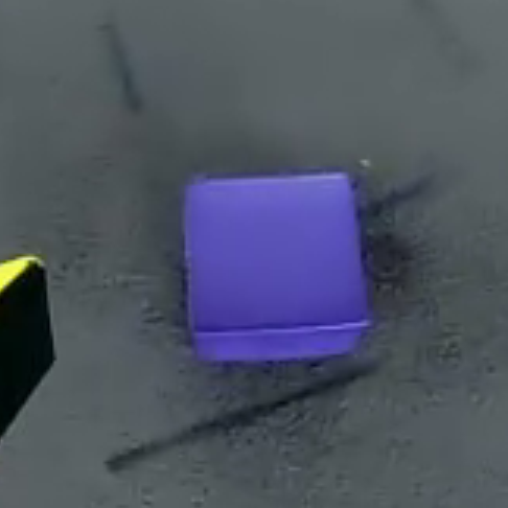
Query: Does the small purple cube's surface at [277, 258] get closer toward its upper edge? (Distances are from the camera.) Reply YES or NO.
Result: NO
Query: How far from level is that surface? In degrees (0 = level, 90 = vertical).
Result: 1°
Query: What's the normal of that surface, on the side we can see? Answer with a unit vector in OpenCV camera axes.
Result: x=-0.01, y=-0.27, z=-0.96
